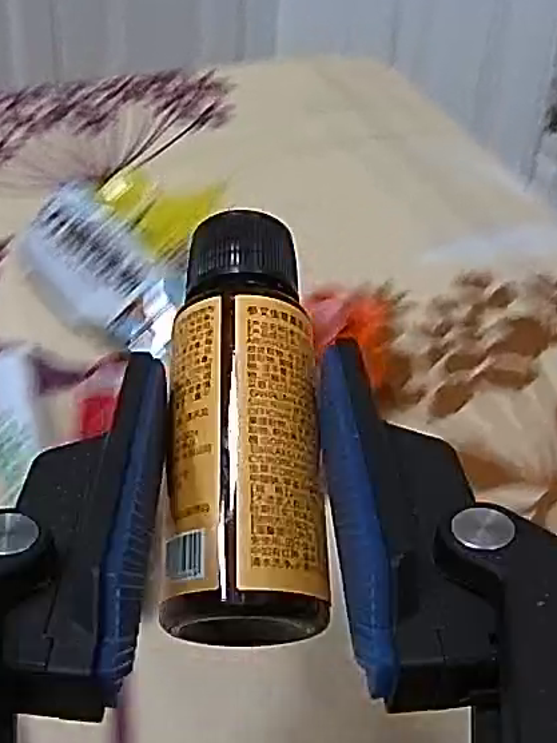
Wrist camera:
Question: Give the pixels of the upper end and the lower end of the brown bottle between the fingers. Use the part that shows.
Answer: [239, 210] and [247, 647]

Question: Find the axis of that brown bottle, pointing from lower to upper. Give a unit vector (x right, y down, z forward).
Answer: x=-0.04, y=-0.86, z=0.51

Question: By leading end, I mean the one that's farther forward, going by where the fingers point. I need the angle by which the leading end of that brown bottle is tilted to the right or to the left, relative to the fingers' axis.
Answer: left by 1°

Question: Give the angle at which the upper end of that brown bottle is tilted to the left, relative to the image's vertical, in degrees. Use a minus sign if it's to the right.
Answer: 1

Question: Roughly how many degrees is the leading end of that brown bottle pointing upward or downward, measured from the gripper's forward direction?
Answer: up by 30°

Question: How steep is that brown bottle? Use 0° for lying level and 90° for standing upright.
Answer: 12°

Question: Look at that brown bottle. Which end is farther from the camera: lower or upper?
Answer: upper

